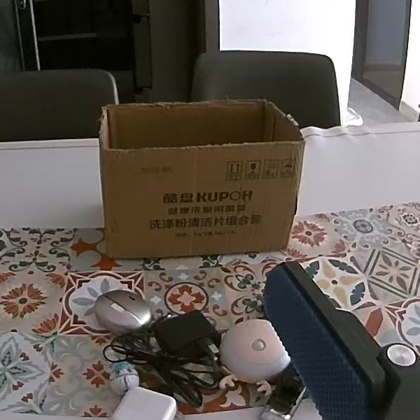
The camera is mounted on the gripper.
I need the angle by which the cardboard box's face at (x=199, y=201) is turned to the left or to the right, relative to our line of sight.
Right by 10°
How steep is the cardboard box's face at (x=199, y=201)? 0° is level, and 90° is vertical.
90°
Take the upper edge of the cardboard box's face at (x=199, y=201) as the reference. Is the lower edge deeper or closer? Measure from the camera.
Deeper
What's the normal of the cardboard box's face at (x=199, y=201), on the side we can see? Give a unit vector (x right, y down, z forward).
[0.17, 0.55, -0.82]
